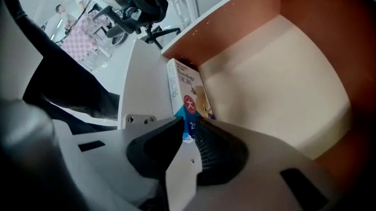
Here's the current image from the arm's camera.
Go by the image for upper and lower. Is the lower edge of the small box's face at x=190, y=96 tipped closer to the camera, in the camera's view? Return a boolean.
True
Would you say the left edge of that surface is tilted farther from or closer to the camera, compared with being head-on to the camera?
Closer to the camera.
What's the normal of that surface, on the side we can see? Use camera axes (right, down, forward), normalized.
(0.69, -0.28, -0.67)
